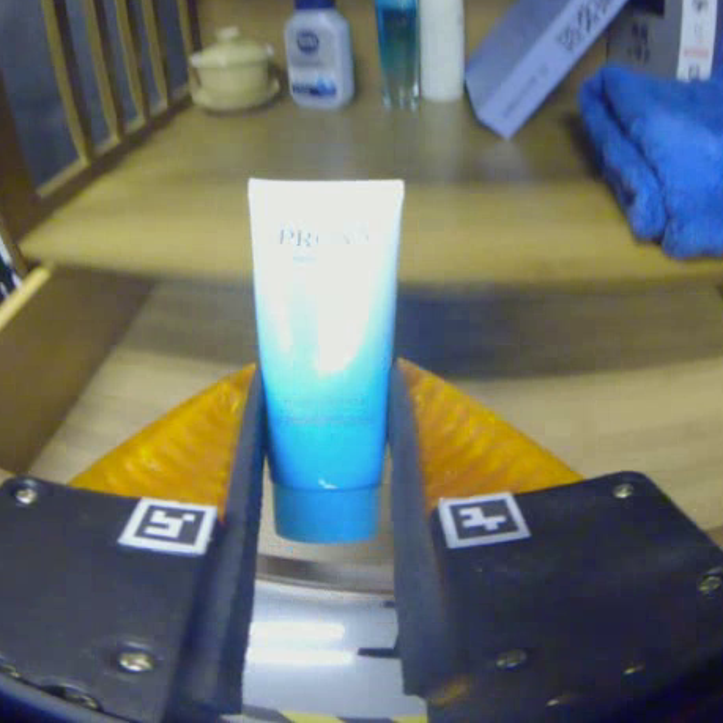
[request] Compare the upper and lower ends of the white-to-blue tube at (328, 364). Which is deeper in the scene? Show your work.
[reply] Ends: upper (327, 179); lower (329, 544)
Axis, lower to upper (right, down, forward): x=0.01, y=-0.93, z=-0.37
Result: lower
